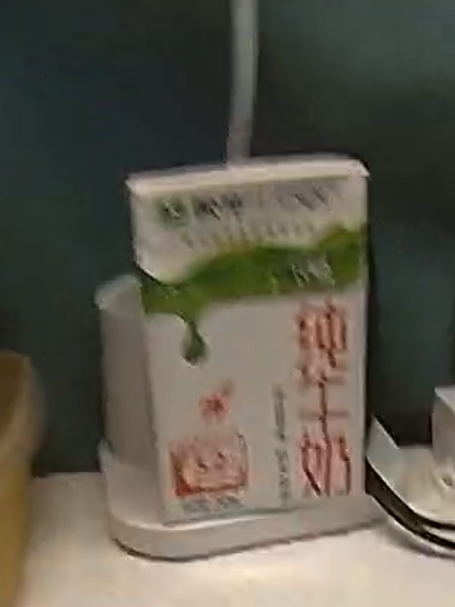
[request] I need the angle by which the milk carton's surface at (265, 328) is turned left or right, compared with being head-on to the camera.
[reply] Right by 6 degrees
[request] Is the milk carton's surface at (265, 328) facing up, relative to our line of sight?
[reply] No
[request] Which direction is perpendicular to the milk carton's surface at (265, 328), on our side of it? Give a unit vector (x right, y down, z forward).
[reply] x=0.06, y=0.24, z=-0.97
